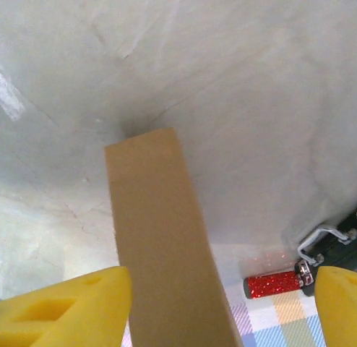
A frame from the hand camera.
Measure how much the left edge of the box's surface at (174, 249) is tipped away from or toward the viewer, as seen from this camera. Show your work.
Normal (right, down, forward): x=-0.21, y=-0.43, z=-0.88
Result: away by 13 deg
